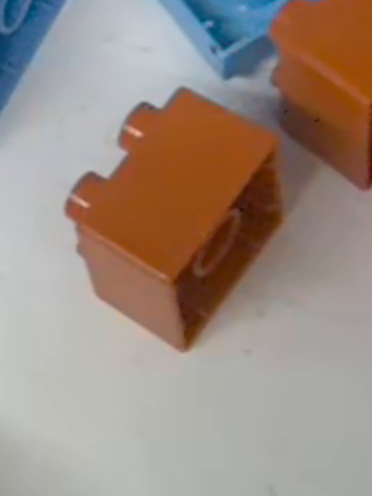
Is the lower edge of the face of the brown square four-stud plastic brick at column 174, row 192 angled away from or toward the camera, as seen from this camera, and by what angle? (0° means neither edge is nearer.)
toward the camera by 27°
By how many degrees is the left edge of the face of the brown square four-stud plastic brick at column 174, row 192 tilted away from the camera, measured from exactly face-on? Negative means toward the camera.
5
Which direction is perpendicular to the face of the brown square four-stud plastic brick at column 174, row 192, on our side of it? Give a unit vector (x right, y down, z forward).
[-0.07, -0.42, -0.90]
